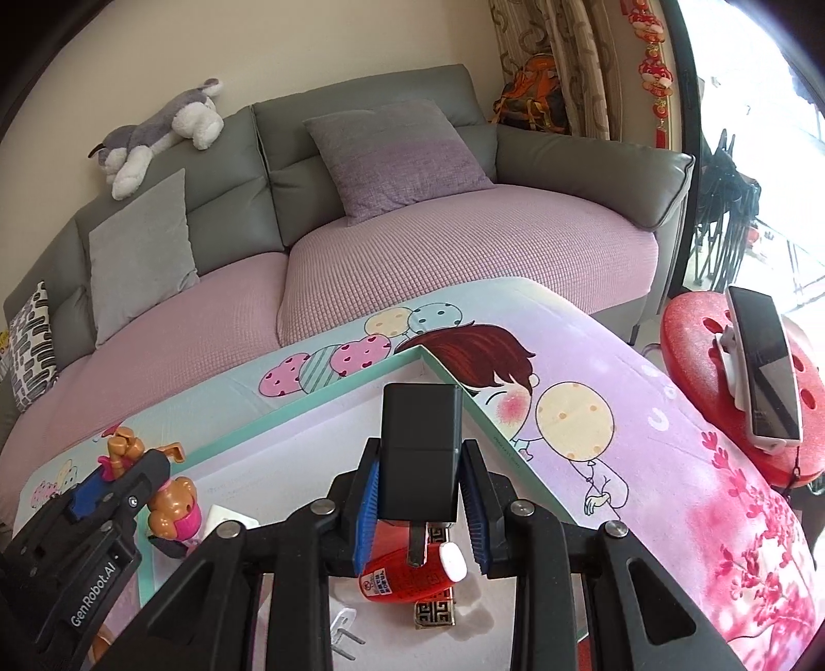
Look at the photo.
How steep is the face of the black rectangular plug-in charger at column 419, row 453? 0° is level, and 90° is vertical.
24 deg.
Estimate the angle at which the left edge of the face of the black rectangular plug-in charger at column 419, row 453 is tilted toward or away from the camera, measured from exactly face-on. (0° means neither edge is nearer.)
3 deg away from the camera.
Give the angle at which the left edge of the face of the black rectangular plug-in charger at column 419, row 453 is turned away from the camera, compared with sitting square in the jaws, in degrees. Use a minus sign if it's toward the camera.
4
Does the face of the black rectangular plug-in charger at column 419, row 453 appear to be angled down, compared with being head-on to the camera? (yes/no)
No.
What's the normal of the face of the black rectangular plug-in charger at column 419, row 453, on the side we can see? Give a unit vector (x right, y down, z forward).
[-0.07, -0.49, -0.87]
